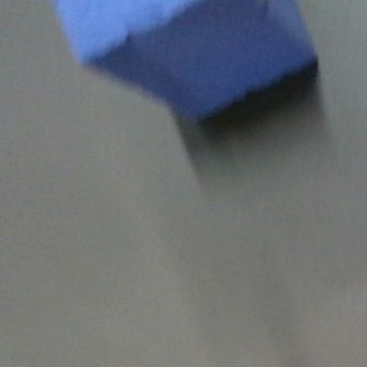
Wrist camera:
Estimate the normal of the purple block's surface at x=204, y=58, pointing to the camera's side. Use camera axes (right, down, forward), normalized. [0.29, 0.88, -0.38]
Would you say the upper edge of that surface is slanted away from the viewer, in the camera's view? nope
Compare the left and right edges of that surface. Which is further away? right
